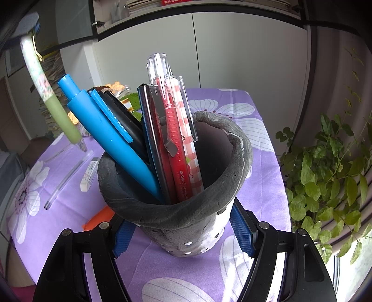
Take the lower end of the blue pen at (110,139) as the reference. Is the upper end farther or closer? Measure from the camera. Closer.
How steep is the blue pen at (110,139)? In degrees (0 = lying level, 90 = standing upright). 73 degrees.
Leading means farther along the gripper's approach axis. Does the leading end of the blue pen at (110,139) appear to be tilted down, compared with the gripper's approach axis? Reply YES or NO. YES
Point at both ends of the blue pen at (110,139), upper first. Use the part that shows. (63,77) and (166,196)
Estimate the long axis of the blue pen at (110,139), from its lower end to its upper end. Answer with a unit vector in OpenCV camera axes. [-0.40, -0.68, -0.62]
